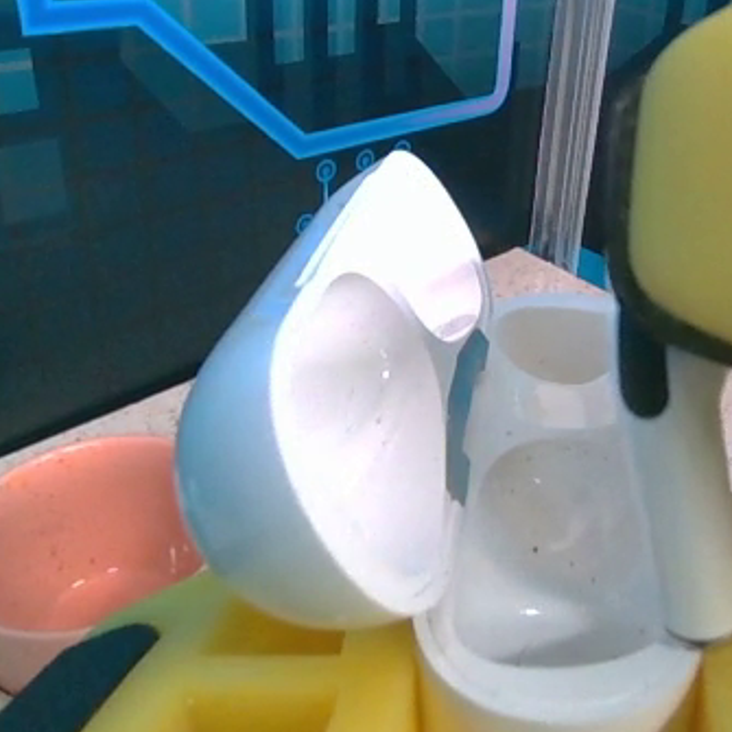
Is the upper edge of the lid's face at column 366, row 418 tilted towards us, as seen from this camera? No
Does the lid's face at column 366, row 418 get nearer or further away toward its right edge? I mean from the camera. Further away
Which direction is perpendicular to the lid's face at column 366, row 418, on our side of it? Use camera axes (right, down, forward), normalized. x=0.82, y=-0.40, z=-0.41
